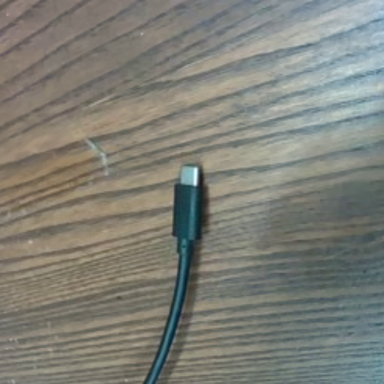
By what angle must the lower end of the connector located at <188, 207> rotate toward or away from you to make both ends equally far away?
0 deg
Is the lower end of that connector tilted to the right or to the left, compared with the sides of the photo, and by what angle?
3 deg left
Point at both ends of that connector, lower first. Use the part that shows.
<185, 248> and <190, 164>
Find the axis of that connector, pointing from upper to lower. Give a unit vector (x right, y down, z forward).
[-0.07, 1.00, -0.02]
